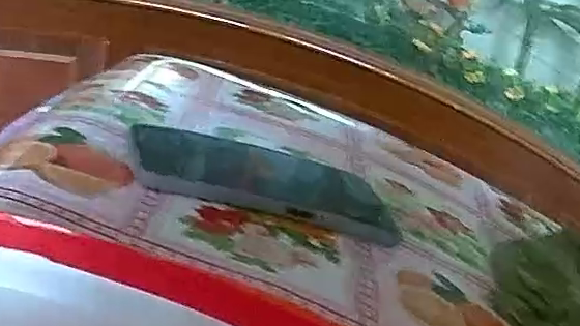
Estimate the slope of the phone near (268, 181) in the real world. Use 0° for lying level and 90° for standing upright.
1 degree
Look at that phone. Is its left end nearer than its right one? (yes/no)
yes
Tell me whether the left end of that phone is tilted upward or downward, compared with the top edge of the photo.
up
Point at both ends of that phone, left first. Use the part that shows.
(128, 152) and (403, 225)
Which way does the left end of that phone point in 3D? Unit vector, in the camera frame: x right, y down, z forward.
[-0.92, -0.22, -0.32]
